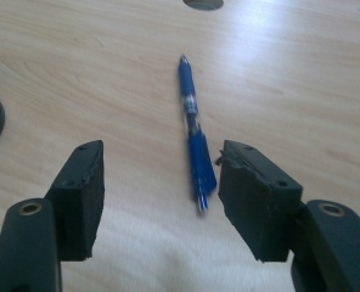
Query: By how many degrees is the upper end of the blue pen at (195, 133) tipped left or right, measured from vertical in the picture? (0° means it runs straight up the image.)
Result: left by 10°
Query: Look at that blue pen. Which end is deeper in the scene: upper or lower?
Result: upper
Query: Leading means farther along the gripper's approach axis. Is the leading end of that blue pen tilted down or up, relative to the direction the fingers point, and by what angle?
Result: up by 39°
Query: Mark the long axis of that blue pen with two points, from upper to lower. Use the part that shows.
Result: (180, 55) and (209, 210)
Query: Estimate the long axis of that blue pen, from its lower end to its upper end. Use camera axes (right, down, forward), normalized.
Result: (-0.12, -0.83, 0.54)
